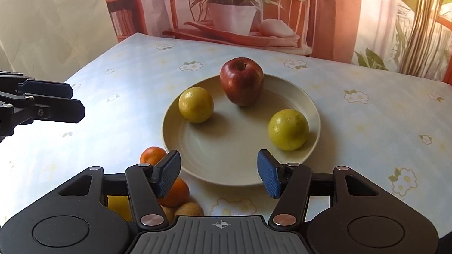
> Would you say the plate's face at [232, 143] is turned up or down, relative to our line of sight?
up
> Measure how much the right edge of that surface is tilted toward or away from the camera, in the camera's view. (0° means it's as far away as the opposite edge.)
6 degrees toward the camera
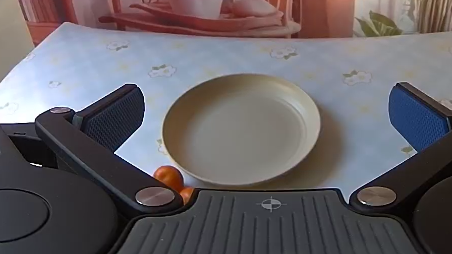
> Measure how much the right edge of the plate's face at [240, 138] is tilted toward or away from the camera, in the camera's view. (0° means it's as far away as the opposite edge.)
8 degrees toward the camera
